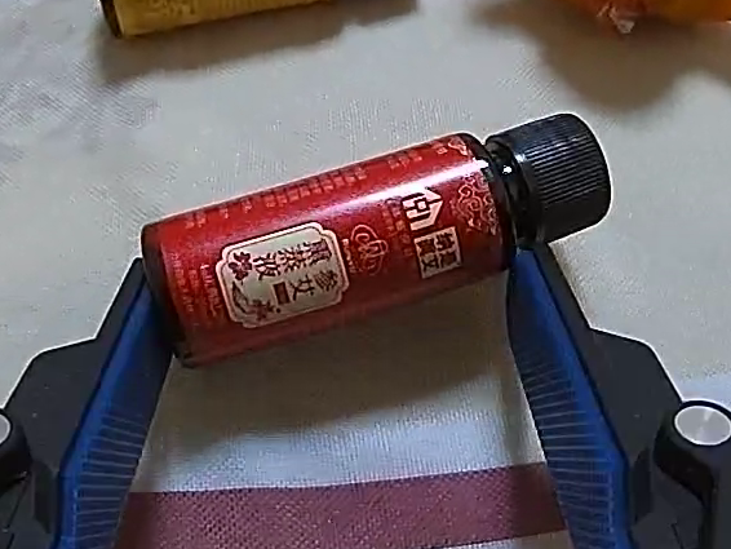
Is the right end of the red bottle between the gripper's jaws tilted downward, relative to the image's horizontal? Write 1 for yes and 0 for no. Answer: 0
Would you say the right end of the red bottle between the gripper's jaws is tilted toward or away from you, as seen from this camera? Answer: away from me
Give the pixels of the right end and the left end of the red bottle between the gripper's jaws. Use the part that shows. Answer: (603,155) and (156,304)
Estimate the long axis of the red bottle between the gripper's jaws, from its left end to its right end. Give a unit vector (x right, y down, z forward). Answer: x=0.94, y=-0.32, z=0.15
